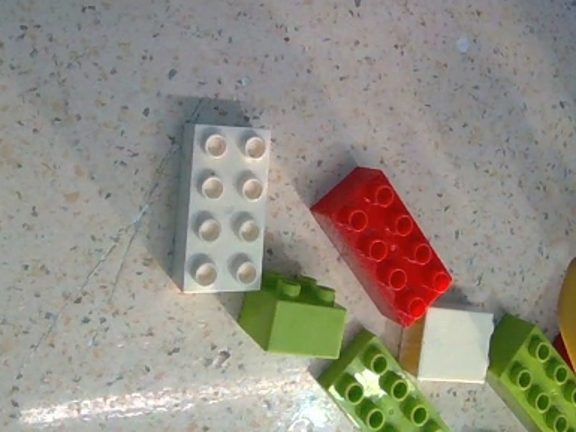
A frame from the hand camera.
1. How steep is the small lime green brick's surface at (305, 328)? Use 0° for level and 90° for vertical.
1°
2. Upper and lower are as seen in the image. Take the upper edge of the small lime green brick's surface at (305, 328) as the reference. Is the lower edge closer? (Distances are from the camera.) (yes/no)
no
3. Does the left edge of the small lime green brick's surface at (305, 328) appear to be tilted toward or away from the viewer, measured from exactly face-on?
toward
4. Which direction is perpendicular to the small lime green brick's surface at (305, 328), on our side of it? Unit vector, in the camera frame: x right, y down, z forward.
x=0.39, y=0.14, z=-0.91
